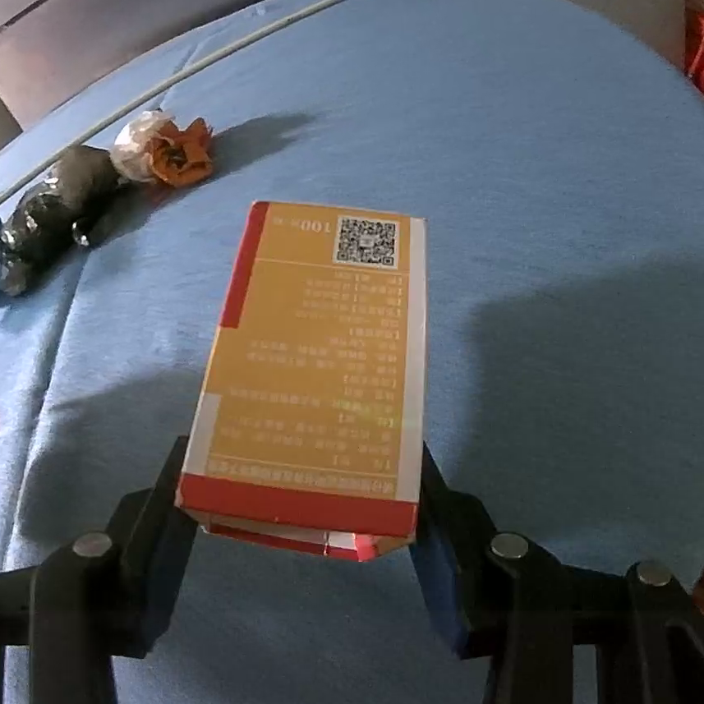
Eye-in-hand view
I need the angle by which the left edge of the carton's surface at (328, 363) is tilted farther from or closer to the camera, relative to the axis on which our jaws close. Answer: 4° farther from the camera
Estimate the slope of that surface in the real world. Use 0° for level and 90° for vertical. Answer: 18°
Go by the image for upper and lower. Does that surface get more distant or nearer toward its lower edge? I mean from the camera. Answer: nearer
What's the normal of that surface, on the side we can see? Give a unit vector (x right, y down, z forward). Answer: x=0.03, y=-0.49, z=-0.87
